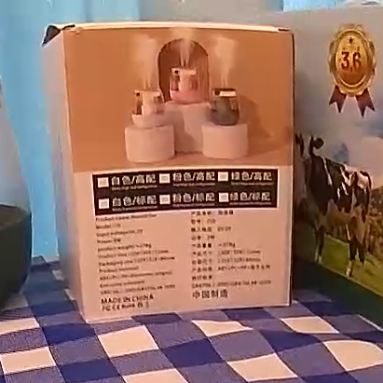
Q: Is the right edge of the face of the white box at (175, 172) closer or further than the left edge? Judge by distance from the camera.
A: further
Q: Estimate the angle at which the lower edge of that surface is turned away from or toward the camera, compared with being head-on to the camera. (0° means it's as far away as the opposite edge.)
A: 6° away
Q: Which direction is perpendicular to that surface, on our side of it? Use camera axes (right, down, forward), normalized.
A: (0.26, 0.13, -0.96)
